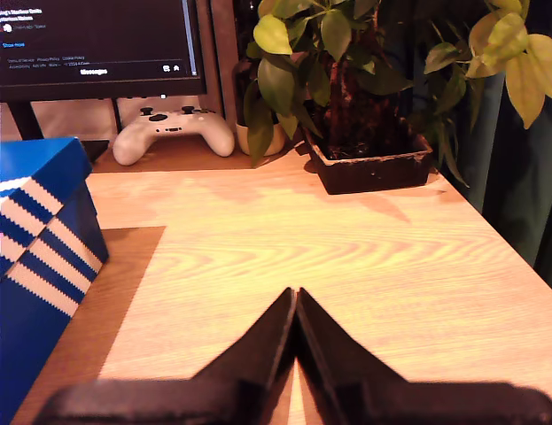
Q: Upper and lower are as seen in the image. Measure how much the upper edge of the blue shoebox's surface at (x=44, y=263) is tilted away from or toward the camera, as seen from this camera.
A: 5 deg toward the camera.
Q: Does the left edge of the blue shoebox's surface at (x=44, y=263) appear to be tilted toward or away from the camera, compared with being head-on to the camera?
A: Toward the camera.
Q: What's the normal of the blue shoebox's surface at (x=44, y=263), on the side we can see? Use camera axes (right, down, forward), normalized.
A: [1.00, 0.01, -0.01]
